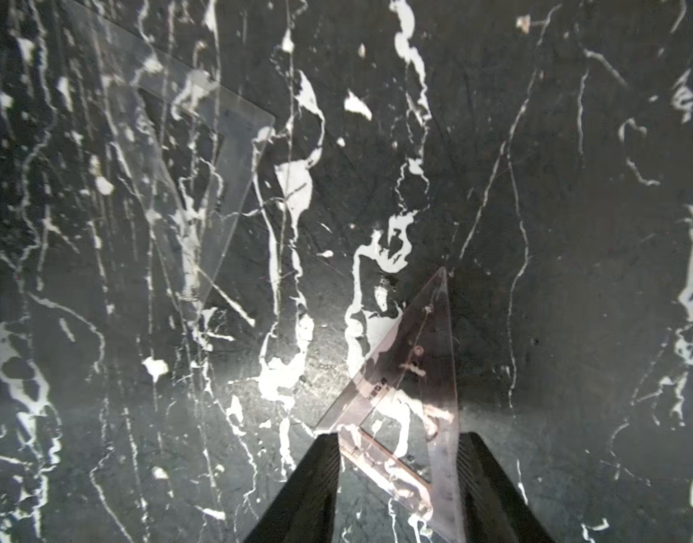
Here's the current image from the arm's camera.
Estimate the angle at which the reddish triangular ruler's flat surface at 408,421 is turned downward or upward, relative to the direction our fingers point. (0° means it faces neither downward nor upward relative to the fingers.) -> upward by 16 degrees
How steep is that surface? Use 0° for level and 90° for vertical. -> 0 degrees
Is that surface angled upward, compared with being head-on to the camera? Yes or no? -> no
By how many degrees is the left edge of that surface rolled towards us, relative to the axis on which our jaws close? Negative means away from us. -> -5
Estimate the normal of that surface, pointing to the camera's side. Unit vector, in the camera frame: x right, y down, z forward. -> x=-0.26, y=0.17, z=-0.95
